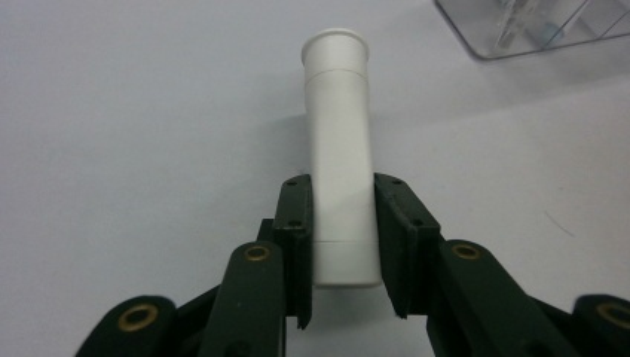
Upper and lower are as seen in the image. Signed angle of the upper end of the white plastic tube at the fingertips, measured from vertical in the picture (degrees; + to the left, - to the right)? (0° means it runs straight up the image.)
5
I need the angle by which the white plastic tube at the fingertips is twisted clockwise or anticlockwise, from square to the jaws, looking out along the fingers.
4 deg anticlockwise
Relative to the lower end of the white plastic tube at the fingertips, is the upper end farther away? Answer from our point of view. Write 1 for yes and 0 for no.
1
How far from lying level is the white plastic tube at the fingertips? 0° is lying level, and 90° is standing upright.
9 deg
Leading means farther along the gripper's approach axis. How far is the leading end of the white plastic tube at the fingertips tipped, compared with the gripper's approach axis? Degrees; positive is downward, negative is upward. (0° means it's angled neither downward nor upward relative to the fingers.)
-55
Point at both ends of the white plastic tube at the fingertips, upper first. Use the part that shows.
[329, 28] and [350, 286]
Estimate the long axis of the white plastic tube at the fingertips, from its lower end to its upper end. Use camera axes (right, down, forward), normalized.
(-0.05, -0.95, 0.30)
